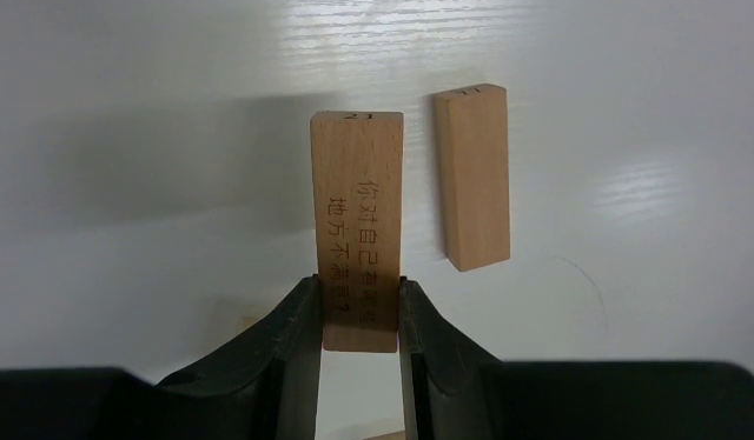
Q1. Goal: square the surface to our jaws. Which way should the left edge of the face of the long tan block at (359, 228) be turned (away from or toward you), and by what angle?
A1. turn it 1° toward me

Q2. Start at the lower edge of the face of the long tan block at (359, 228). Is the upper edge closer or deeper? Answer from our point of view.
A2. closer

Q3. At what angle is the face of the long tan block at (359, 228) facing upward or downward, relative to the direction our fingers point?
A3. 28° up

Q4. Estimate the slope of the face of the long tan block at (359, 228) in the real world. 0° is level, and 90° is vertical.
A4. 16°

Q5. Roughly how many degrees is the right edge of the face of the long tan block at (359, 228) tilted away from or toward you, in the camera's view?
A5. 3° toward

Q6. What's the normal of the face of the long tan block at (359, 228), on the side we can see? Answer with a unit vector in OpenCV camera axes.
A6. [-0.02, 0.36, -0.93]

